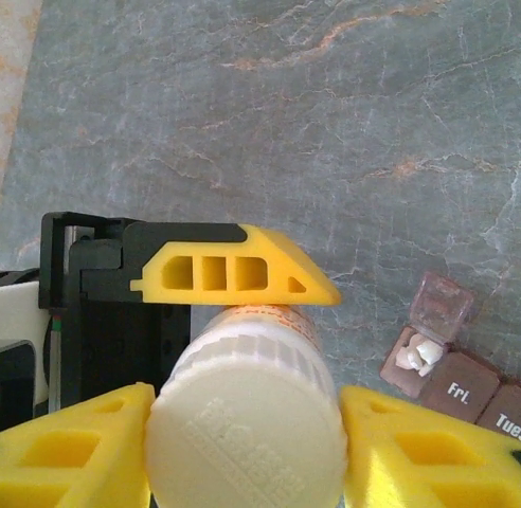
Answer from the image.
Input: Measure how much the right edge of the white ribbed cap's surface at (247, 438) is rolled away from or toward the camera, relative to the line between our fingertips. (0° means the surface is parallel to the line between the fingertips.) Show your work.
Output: Normal (right, down, forward): (-0.03, 0.02, -1.00)
Line between the fingertips: (1.00, 0.00, 0.03)
Result: toward by 3 degrees
